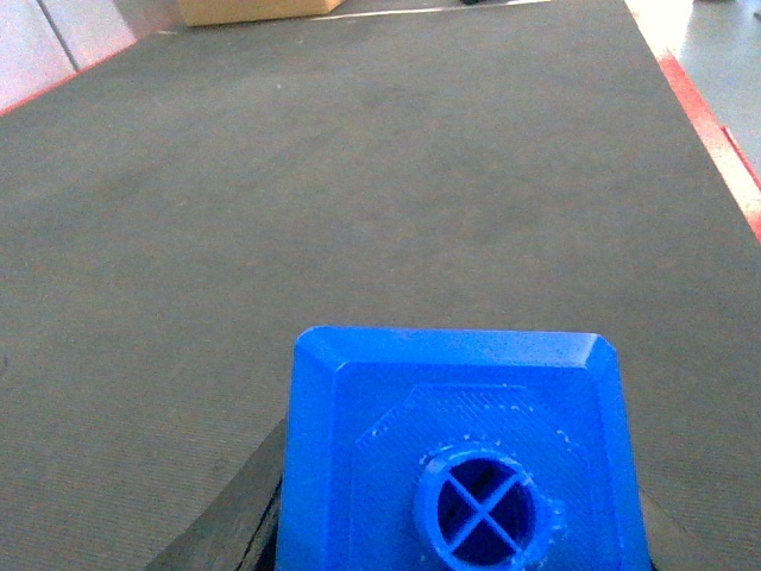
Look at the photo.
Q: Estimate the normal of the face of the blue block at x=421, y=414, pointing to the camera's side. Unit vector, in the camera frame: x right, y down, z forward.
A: [0.01, -0.20, -0.98]
